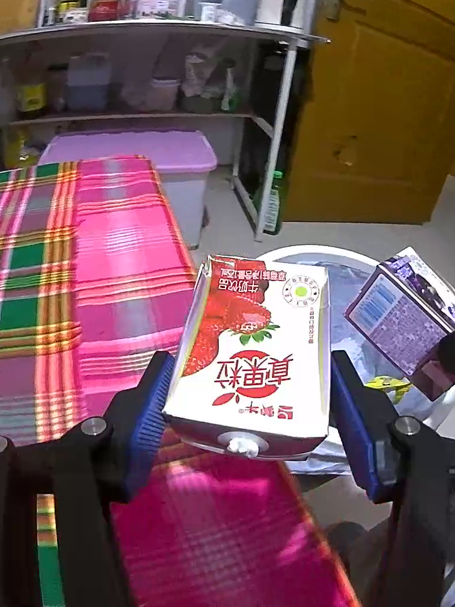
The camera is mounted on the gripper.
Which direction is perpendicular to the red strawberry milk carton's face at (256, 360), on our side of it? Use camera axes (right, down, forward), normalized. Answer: (-0.04, -0.67, -0.75)
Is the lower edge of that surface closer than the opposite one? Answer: Yep
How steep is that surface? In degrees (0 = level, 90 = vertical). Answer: 8 degrees
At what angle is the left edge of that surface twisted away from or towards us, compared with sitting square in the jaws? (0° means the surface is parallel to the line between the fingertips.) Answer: 0 degrees
